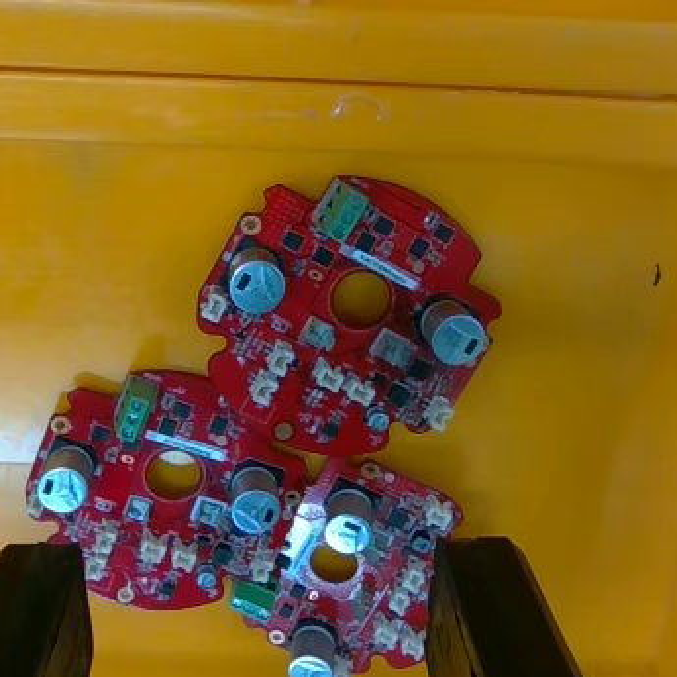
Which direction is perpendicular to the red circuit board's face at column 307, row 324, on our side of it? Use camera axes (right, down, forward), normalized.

x=0.16, y=0.36, z=-0.92

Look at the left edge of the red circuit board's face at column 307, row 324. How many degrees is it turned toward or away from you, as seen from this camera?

8° toward me.

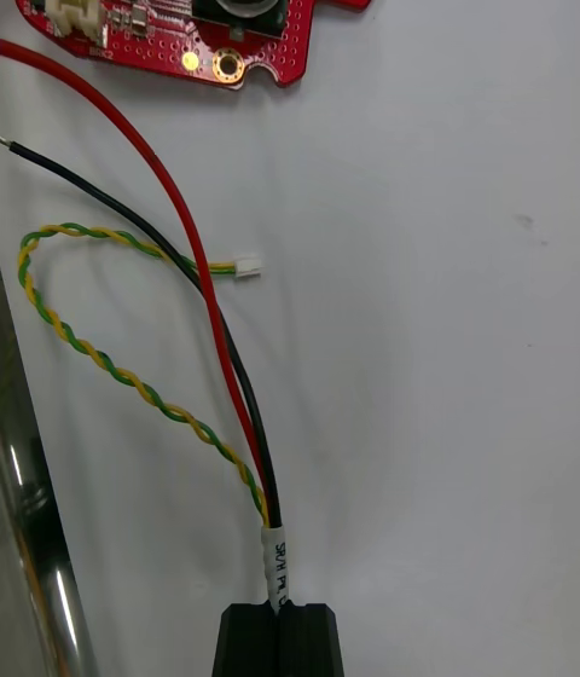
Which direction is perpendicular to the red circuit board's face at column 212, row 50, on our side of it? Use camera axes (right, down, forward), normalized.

x=0.21, y=0.19, z=-0.96

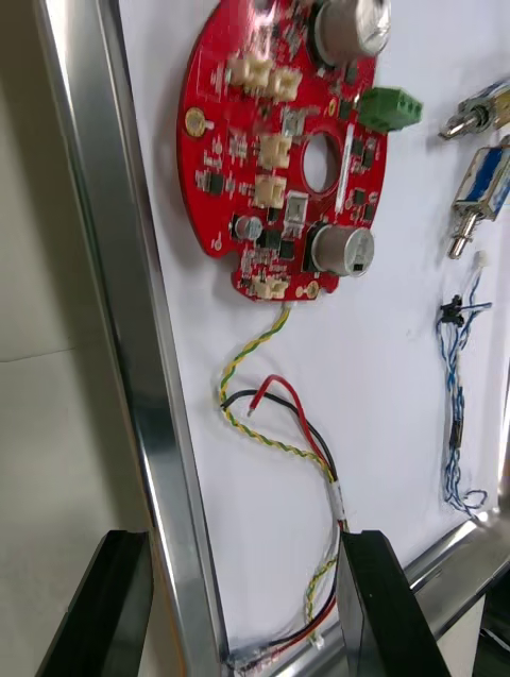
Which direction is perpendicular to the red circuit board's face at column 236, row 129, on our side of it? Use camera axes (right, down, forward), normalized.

x=0.59, y=0.25, z=-0.77

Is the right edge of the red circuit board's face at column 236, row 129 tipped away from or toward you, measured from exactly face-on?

Away from me.

